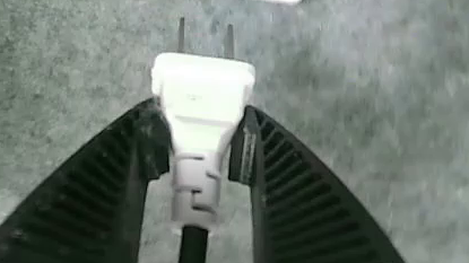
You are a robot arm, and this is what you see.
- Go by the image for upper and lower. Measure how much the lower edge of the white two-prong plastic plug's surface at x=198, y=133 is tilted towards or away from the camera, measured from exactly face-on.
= away by 11°
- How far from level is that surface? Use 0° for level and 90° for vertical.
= 28°
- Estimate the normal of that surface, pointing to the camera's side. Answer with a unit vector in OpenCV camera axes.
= (0.00, 0.19, -0.98)
